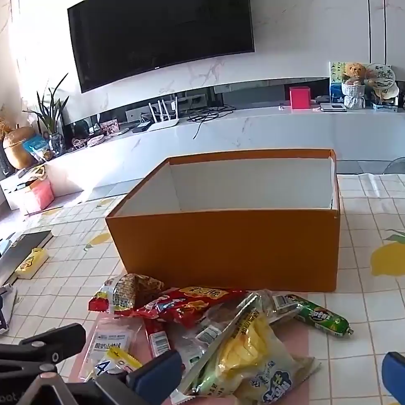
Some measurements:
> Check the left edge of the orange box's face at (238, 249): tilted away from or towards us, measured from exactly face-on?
Away from us.
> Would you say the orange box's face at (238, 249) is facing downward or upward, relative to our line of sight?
Downward.
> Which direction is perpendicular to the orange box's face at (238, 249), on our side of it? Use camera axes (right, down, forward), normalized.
[-0.31, 0.47, -0.82]
